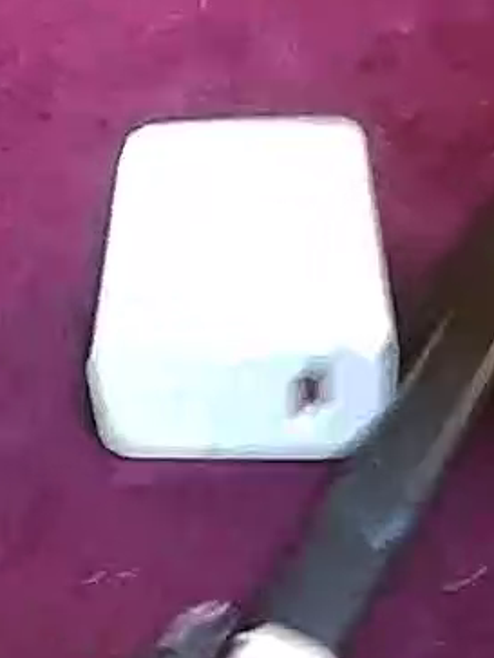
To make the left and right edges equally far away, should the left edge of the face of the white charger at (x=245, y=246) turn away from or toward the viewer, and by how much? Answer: Turn it toward the viewer by 4°
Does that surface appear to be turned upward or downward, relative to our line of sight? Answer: Up
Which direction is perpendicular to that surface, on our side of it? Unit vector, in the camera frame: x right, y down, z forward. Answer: [-0.04, -0.71, -0.70]
